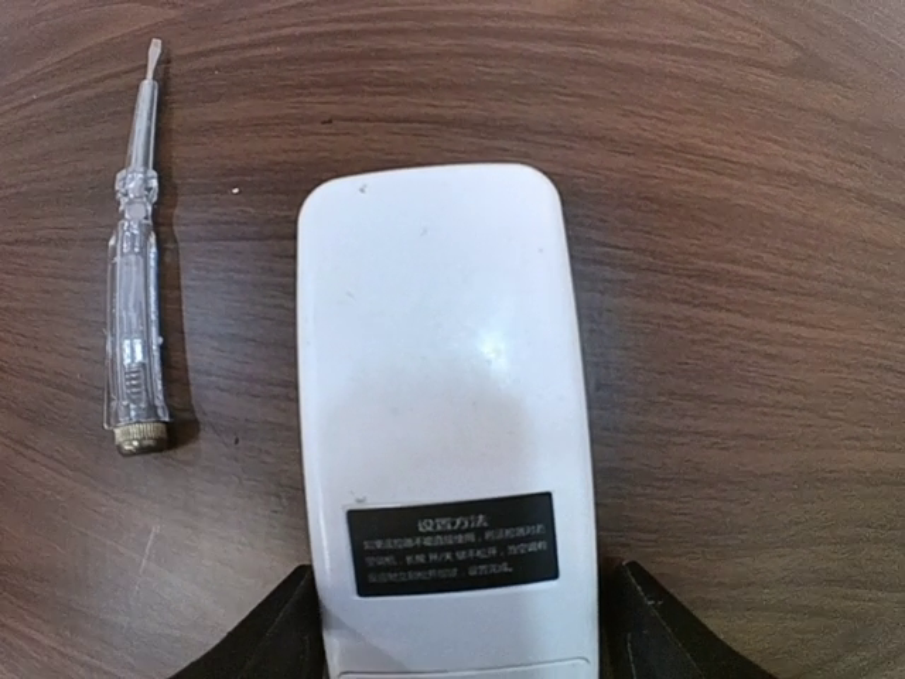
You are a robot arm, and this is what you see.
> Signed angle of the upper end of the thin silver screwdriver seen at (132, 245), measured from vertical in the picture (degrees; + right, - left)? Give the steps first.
Ends: upper (159, 39); lower (144, 452)
Result: 2
